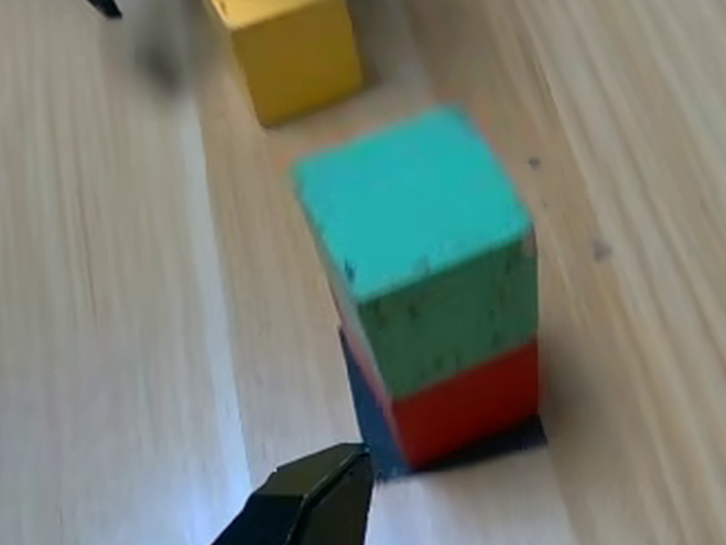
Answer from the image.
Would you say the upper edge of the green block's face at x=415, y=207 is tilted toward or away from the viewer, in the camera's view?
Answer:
Away from the viewer.
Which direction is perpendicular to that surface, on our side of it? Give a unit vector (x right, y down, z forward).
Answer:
[-0.18, -0.63, -0.75]
